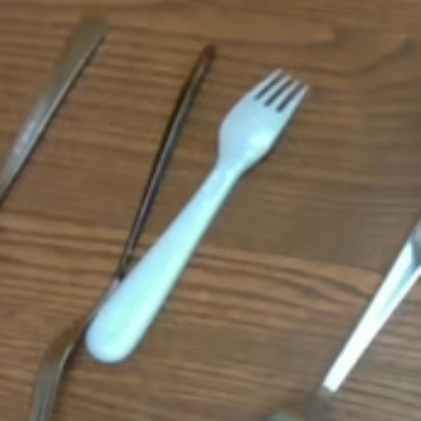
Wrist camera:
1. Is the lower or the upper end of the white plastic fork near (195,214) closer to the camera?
the lower end
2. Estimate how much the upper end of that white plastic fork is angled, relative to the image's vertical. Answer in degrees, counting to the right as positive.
35
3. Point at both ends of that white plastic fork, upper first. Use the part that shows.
(292,75) and (96,358)
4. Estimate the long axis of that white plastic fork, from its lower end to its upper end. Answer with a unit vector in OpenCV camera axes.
(0.55, -0.82, 0.18)
